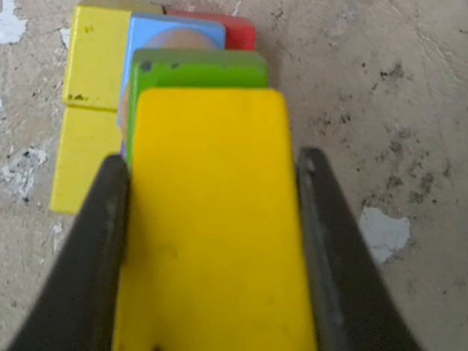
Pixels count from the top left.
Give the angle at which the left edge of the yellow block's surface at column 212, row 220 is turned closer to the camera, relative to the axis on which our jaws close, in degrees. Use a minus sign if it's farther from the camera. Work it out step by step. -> Normal (right, down, forward): x=0.06, y=-0.28, z=-0.96
Line between the fingertips: x=1.00, y=-0.02, z=0.07
Result: 0
